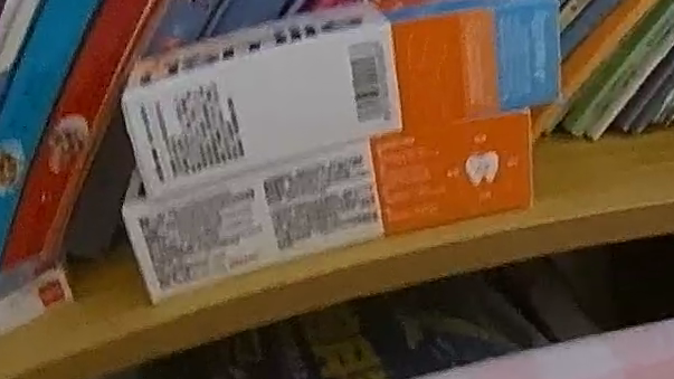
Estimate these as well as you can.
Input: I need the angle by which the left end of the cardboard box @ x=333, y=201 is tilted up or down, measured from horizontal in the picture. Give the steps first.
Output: Ends: left x=135, y=262; right x=536, y=157
Result: 15 degrees down.
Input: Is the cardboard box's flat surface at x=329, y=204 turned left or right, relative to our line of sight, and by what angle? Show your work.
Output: Normal (right, down, forward): x=0.11, y=0.36, z=-0.93
Result: 6 degrees right.
